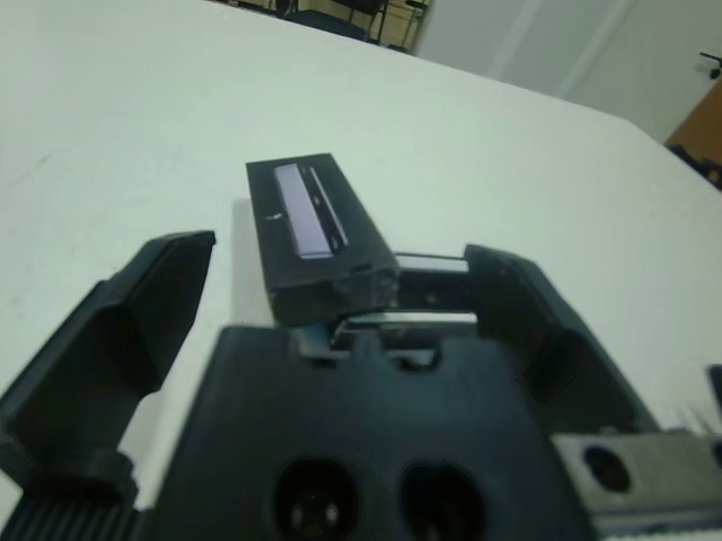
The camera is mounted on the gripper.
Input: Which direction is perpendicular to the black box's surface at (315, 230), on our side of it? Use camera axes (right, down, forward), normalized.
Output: x=0.06, y=-0.72, z=-0.70
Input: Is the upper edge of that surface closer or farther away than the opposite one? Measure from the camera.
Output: Farther away.
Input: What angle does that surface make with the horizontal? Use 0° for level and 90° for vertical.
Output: 14°.
